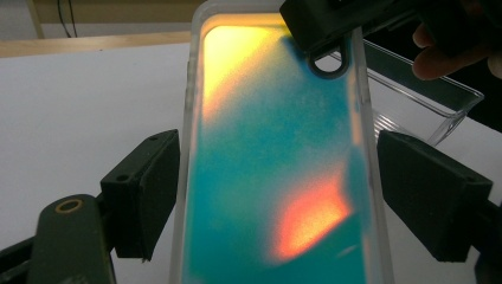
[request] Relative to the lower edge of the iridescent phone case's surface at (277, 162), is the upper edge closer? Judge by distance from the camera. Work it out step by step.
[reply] Normal (right, down, forward): (-0.03, -0.34, -0.94)
Result: no
